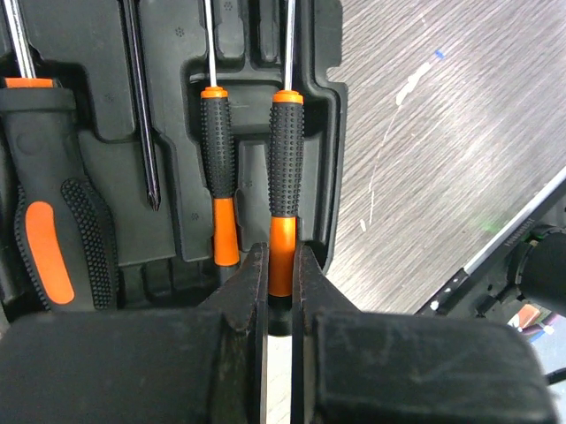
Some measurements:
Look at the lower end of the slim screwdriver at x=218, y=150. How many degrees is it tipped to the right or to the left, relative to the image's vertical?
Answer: Right by 5°.
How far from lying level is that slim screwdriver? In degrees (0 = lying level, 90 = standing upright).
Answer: 1°.
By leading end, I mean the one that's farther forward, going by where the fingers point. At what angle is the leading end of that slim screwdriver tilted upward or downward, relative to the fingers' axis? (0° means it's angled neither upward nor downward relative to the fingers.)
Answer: Up by 56°.
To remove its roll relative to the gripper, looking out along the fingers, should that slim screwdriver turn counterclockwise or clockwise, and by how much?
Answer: Turn it CW by 3°.
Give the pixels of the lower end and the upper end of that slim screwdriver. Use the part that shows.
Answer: x=229, y=281 and x=206, y=0
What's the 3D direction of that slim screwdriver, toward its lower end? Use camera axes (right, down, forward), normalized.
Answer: (0.03, 0.96, 0.27)
